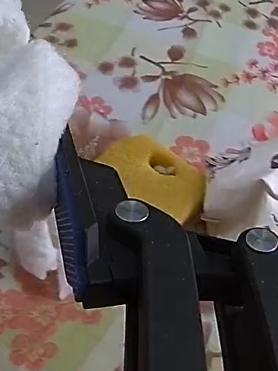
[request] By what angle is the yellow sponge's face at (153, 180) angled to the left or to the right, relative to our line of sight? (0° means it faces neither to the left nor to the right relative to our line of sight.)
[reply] 6 degrees right
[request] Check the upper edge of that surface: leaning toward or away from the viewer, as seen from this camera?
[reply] away
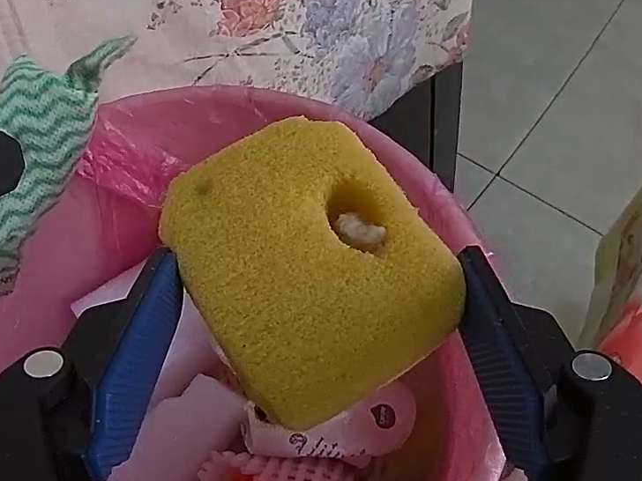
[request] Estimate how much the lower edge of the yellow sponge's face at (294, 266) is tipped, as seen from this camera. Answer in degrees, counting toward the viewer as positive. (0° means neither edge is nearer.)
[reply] 23
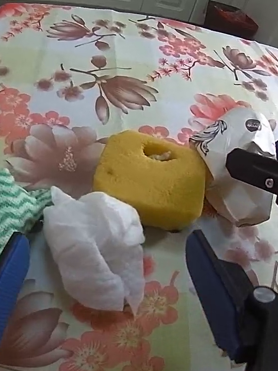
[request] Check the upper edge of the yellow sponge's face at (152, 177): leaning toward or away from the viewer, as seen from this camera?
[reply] away
